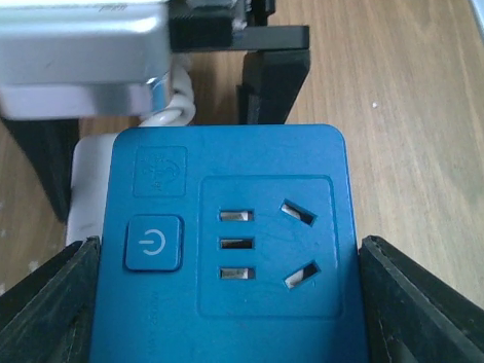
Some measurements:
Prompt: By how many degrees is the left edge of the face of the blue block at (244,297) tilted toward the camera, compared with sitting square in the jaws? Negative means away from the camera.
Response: -3

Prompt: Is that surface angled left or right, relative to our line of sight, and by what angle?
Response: left by 1 degree

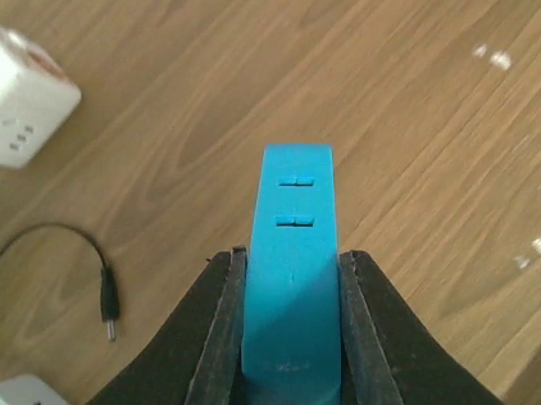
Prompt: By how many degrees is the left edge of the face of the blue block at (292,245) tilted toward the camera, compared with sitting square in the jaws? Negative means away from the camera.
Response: -1

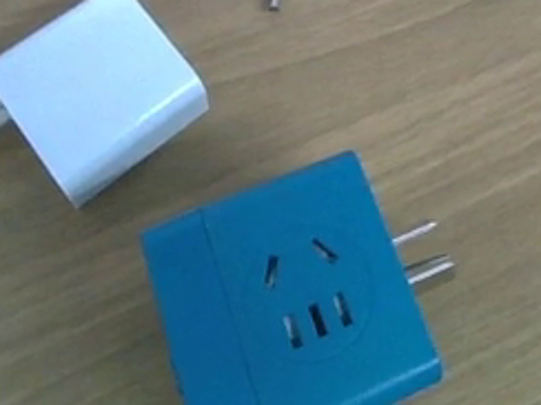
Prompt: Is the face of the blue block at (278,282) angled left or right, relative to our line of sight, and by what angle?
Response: 0 degrees

